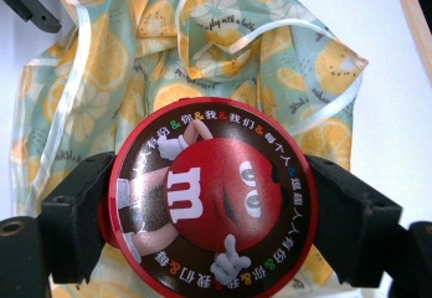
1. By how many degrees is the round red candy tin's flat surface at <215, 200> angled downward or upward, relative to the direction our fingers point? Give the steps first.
Normal (right, down, forward): [0.20, -0.18, -0.96]
Fingers: [-0.14, -0.31, 0.94]
Result: Upward by 28°
